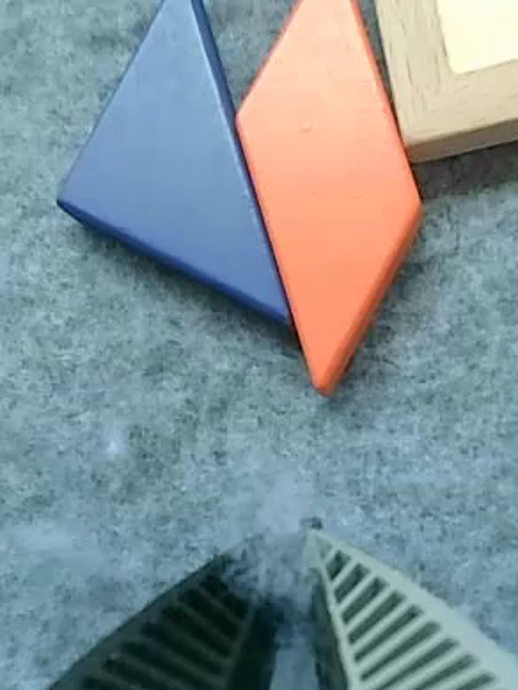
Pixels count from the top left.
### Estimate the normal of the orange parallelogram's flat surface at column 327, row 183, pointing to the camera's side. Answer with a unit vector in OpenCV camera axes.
[-0.22, -0.16, -0.96]

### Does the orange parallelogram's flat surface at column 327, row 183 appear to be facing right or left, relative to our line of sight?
left

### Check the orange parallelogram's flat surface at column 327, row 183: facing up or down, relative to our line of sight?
up

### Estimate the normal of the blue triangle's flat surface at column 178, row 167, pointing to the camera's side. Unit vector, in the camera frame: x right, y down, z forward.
[-0.23, -0.18, -0.96]

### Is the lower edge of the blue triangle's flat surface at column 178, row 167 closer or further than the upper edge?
closer

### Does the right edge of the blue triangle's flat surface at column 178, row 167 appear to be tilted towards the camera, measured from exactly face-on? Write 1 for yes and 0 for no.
1

